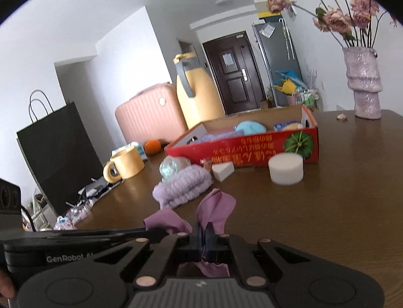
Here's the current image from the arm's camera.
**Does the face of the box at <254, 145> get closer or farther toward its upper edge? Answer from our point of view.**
Closer

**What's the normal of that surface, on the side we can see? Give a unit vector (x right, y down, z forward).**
(-0.36, 0.44, -0.82)

